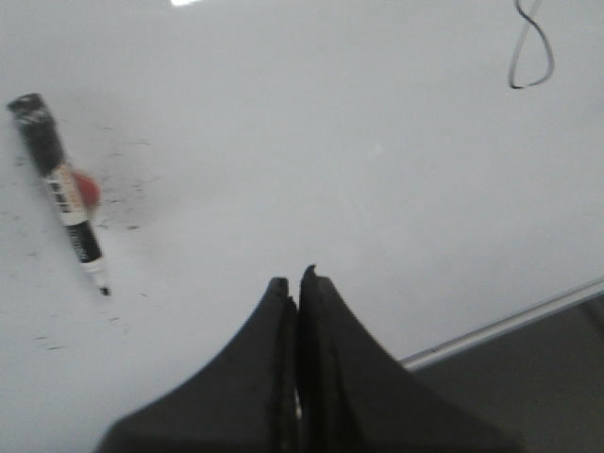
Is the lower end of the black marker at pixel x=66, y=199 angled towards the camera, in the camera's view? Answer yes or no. No
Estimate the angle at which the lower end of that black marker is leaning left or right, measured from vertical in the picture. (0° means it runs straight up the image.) Right by 23°
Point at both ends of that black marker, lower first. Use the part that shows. x=106, y=295 and x=23, y=95
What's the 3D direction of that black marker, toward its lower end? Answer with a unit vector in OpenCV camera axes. [0.17, 0.88, 0.44]
